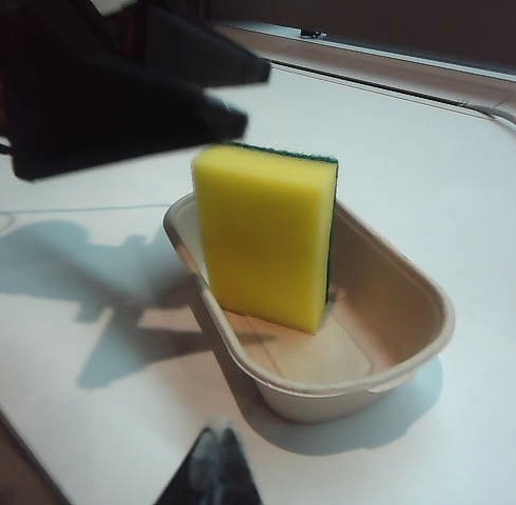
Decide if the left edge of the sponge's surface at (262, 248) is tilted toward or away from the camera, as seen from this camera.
away
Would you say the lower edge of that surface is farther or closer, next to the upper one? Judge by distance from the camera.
farther
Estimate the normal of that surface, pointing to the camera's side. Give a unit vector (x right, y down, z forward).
(-0.37, 0.61, -0.70)
